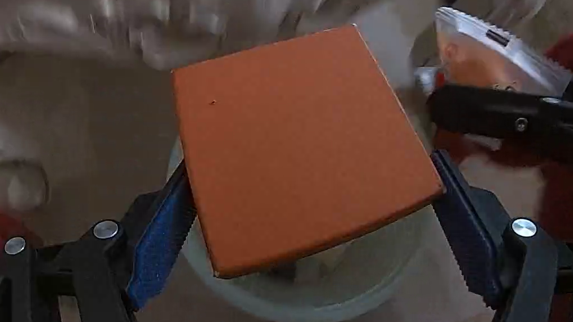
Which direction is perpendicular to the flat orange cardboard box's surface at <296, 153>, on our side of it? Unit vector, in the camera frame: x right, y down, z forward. x=0.03, y=-0.36, z=-0.93
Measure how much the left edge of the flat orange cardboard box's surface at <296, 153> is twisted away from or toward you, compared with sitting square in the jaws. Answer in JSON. {"direction": "toward", "degrees": 5}
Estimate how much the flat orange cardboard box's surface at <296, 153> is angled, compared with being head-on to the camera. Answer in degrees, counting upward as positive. 23
